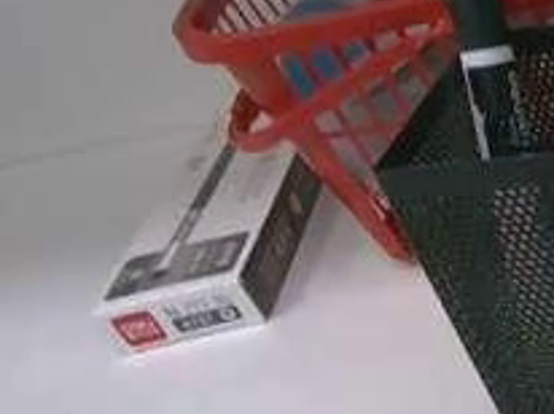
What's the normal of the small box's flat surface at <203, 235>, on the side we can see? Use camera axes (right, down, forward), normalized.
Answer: (-0.43, -0.78, -0.46)
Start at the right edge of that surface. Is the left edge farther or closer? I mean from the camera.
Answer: Farther
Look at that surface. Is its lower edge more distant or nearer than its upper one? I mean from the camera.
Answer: Nearer
